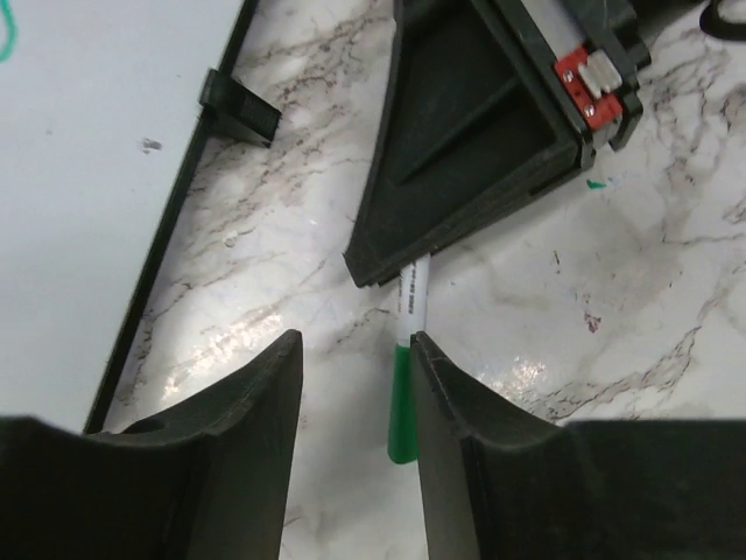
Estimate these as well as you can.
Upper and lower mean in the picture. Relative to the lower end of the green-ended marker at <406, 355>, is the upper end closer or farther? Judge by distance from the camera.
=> Closer.
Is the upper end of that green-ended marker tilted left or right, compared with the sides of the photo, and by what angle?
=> Right by 5 deg.
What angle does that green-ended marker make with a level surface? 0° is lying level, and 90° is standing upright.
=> 13 deg.
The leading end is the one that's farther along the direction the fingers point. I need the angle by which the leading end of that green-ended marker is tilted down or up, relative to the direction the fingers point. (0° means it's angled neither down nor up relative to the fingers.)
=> Up by 46 deg.
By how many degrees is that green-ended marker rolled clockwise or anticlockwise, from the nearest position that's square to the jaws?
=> Clockwise by 7 deg.
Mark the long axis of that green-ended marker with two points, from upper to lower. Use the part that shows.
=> <415, 253> and <396, 463>
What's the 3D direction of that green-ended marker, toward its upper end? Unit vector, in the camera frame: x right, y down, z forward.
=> (0.08, -0.99, -0.10)
